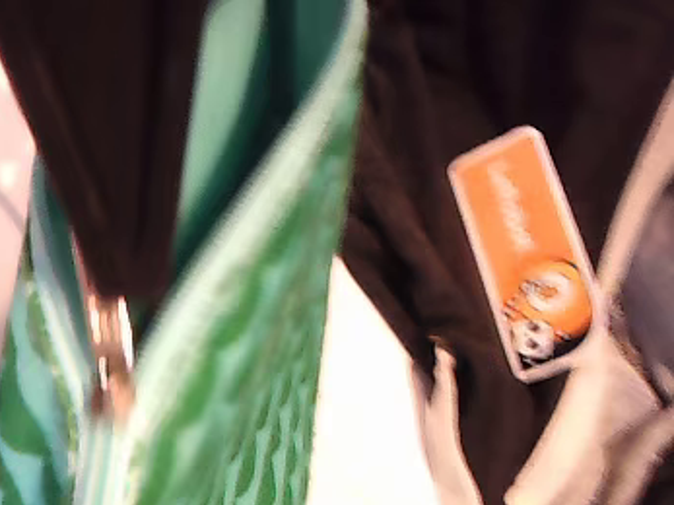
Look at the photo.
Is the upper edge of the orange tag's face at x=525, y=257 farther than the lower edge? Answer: yes
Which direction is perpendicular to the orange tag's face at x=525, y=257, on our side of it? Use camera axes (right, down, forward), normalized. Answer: (-0.34, -0.34, -0.88)
